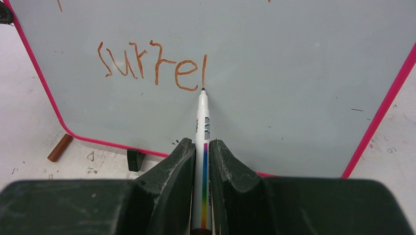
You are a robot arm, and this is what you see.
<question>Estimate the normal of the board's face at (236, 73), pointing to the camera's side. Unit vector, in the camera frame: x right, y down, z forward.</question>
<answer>(-0.23, 0.53, -0.82)</answer>
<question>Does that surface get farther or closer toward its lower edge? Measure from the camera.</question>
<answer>farther</answer>
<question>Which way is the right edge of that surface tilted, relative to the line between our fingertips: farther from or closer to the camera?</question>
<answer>closer</answer>
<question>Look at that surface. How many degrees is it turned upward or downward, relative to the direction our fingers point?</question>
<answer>up by 17 degrees</answer>
